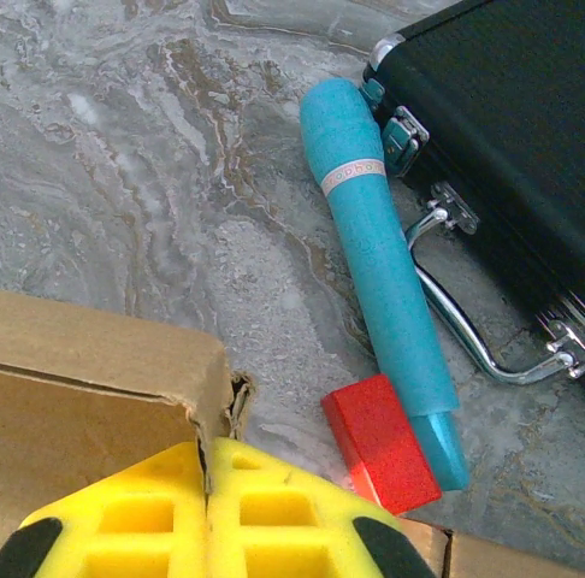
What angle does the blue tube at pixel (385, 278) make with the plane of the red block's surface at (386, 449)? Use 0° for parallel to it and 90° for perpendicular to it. 4°
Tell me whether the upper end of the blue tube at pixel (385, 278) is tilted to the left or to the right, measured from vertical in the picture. to the left
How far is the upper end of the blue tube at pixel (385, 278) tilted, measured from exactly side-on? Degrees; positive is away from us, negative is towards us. 16
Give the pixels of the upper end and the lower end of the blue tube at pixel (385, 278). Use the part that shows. (320, 83) and (454, 489)
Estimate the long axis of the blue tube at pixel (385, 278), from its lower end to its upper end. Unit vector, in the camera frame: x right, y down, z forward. [-0.24, -0.93, 0.27]
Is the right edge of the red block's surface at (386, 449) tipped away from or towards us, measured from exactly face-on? away from us
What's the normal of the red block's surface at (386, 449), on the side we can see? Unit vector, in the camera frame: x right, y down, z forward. [0.14, -0.37, -0.92]
